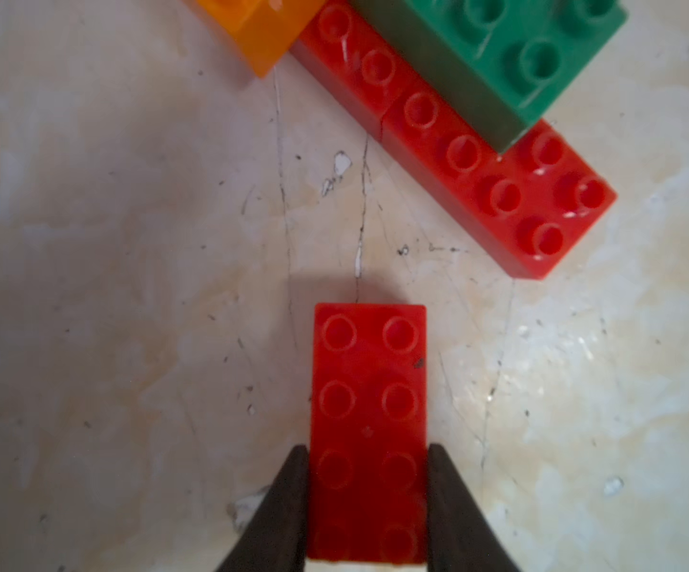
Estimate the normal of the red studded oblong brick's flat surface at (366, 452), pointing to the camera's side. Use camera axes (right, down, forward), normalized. [-0.08, -0.16, -0.98]
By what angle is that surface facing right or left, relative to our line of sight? left by 1 degree
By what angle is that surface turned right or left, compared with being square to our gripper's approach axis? left by 2 degrees
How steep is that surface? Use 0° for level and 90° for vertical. 12 degrees
